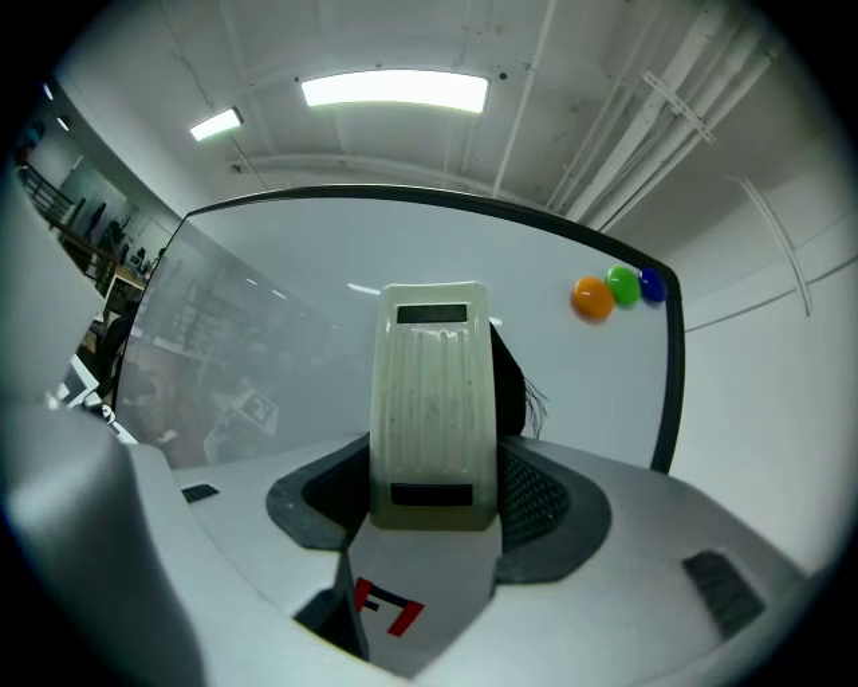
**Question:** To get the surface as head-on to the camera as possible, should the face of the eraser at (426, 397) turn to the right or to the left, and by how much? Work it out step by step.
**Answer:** Normal (right, down, forward): (-0.11, -0.27, -0.96)
Result: Turn it right by 7 degrees

